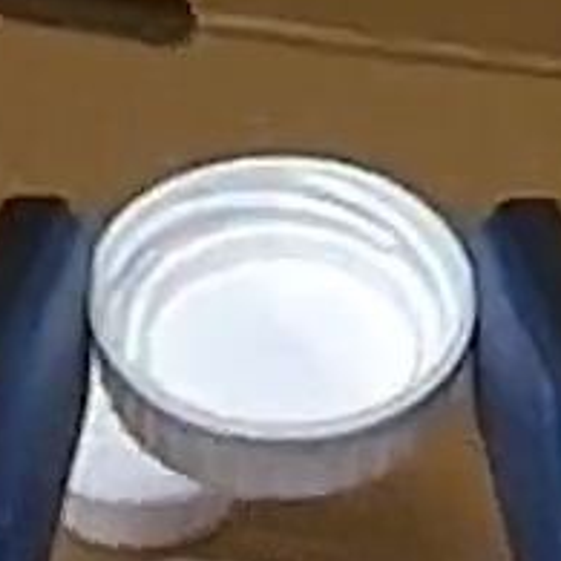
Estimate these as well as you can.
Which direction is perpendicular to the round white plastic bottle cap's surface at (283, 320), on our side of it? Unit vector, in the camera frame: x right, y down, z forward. [0.04, -0.64, -0.77]
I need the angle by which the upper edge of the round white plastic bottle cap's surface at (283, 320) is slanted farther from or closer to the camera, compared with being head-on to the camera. Farther from the camera by 39°
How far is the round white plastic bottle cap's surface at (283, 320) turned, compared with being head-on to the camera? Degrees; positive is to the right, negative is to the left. 3
